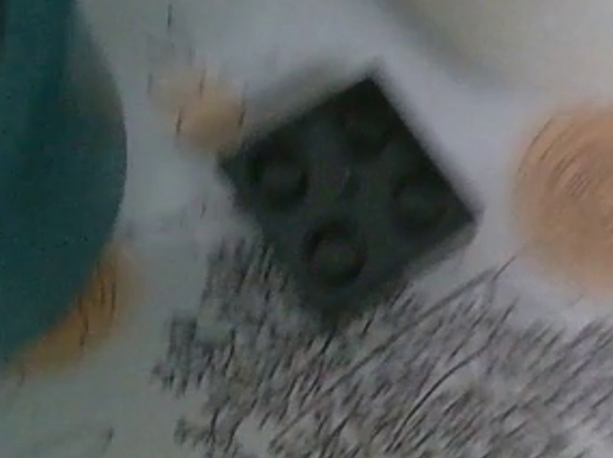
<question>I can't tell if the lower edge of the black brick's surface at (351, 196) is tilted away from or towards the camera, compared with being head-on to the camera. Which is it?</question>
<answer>Towards</answer>
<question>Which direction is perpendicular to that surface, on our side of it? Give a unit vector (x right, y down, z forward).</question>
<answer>x=-0.06, y=-0.27, z=-0.96</answer>
